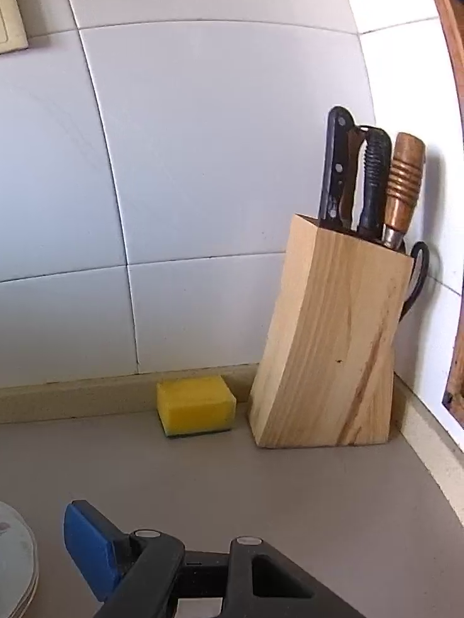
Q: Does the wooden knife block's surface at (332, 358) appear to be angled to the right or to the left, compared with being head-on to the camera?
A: to the right
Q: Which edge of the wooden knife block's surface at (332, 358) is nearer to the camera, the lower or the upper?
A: the upper edge
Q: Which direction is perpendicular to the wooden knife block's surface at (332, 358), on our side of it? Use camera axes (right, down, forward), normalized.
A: (0.15, 0.36, -0.92)
